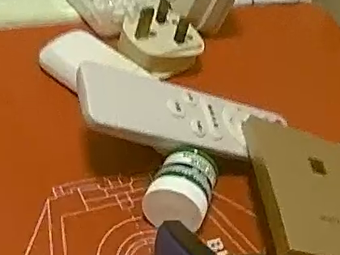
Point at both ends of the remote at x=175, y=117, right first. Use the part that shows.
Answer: x=277, y=145 and x=72, y=89
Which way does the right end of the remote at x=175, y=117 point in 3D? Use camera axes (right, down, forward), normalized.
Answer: [0.82, 0.22, 0.53]
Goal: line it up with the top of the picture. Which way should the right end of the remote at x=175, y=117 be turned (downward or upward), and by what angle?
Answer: turn it 15° up
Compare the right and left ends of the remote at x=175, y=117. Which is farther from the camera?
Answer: right
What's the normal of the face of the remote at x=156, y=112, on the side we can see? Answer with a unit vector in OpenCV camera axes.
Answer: [0.54, -0.56, -0.62]
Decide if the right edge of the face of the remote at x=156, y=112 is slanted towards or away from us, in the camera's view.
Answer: away
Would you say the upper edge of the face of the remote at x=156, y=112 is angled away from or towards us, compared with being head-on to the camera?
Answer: away
